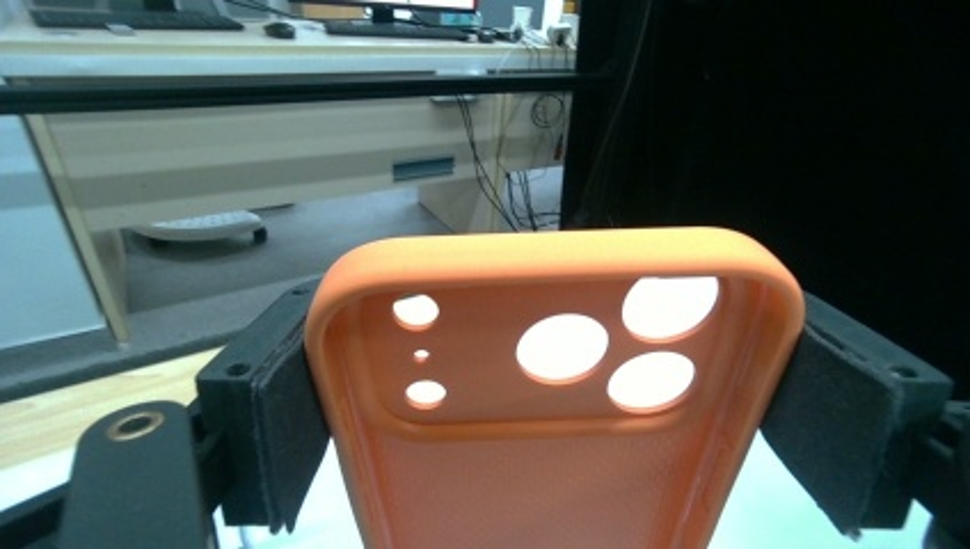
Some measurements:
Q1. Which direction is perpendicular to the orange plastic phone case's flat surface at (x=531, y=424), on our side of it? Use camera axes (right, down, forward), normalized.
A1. x=0.01, y=0.46, z=-0.89

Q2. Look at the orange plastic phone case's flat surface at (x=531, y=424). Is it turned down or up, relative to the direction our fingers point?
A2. Down

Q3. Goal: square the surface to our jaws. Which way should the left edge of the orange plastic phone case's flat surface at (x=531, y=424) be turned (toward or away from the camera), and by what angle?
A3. Turn it away from the camera by 1°

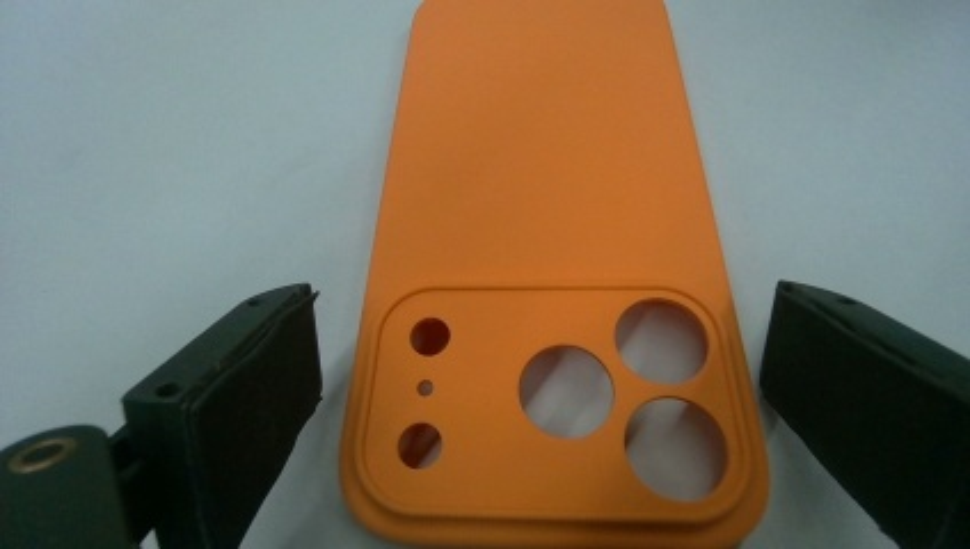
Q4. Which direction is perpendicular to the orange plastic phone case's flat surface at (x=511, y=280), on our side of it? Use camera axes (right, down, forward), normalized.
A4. x=-0.05, y=-0.49, z=-0.87

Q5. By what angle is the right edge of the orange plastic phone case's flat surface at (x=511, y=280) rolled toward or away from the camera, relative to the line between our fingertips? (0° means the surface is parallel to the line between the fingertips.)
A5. Toward the camera by 3°

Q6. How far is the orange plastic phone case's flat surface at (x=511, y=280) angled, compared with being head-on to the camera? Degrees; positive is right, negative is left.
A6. 0

